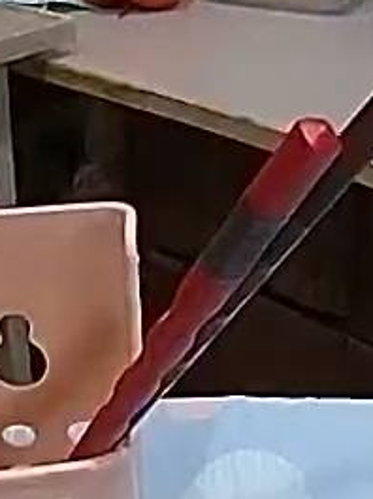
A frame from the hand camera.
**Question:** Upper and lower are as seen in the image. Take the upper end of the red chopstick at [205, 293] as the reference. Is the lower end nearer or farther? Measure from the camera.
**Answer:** farther

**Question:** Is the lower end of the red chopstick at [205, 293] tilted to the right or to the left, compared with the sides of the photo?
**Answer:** left

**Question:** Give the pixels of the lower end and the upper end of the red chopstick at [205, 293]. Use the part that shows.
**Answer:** [85, 465] and [328, 122]

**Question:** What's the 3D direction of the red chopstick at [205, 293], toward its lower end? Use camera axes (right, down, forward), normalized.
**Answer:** [-0.38, 0.59, 0.71]

